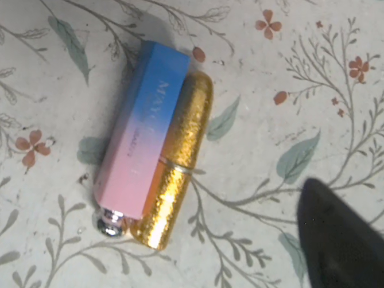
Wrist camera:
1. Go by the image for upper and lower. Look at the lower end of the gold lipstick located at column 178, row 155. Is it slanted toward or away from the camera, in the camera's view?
Away from the camera.
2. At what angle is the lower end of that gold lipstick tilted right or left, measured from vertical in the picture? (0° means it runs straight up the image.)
17 deg left.
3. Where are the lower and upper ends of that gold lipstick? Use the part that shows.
column 149, row 247 and column 203, row 74
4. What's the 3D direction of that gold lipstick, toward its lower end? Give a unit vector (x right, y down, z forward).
(-0.35, 0.93, 0.13)
